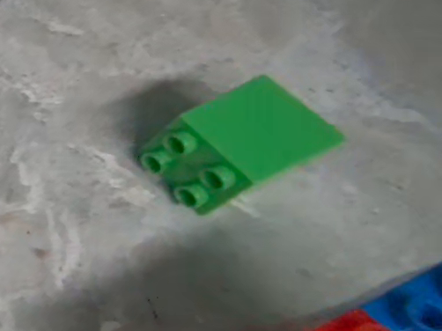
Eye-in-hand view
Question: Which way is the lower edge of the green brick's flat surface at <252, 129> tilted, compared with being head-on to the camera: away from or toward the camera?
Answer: toward

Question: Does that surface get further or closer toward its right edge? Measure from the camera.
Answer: further

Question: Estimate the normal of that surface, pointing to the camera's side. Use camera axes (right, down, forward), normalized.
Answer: (0.46, -0.45, -0.76)

